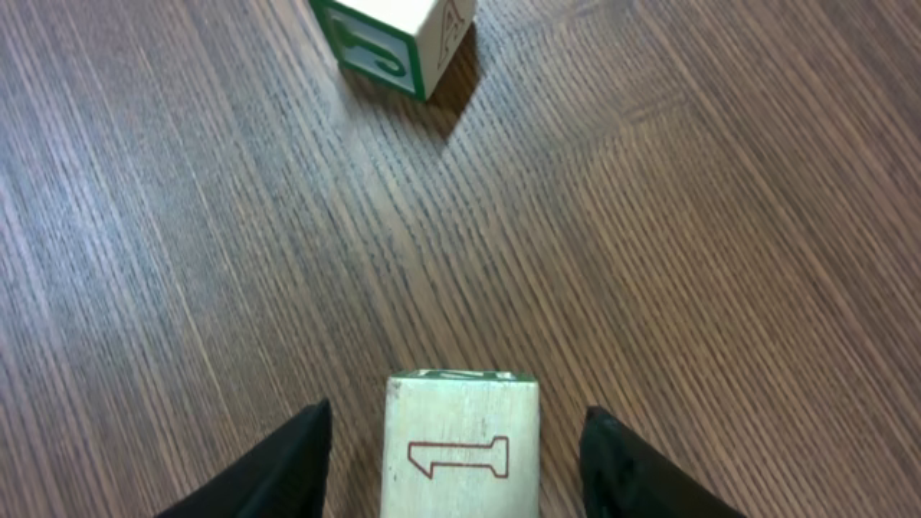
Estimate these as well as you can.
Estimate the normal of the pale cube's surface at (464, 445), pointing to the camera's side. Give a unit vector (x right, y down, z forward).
x=-0.01, y=-0.15, z=-0.99
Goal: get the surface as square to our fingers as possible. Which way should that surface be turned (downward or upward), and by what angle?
Turn it downward by 33 degrees.
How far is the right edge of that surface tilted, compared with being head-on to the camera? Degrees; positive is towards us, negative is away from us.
0
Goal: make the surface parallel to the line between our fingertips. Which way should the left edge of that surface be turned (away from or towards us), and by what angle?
Turn it towards us by 1 degree.
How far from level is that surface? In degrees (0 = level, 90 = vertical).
1 degree.
